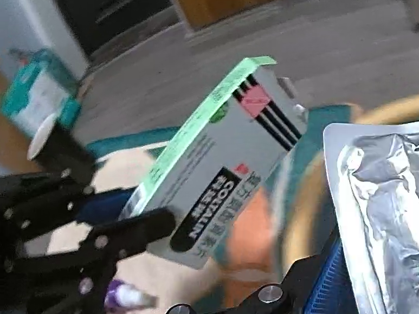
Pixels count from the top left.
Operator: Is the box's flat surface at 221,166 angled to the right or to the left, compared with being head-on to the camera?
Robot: Right
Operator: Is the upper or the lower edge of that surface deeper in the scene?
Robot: Lower
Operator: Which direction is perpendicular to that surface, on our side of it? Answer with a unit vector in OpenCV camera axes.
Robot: (0.34, 0.47, -0.82)
